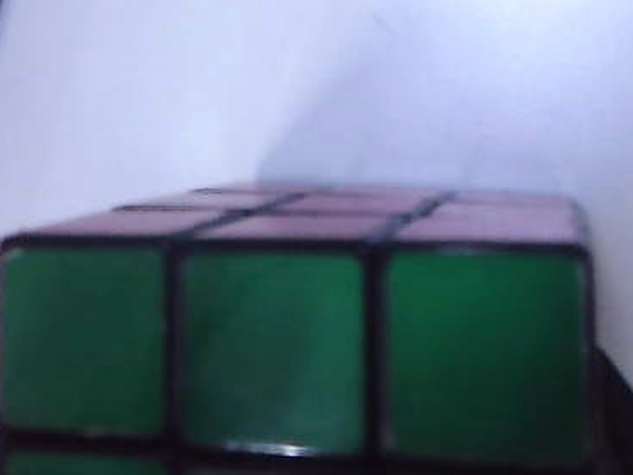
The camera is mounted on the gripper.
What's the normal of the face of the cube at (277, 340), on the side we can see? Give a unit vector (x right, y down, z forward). (-0.26, 0.19, -0.95)
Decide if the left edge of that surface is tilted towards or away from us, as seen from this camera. Away
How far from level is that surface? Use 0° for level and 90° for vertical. 6 deg
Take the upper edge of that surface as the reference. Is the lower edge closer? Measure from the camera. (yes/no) No
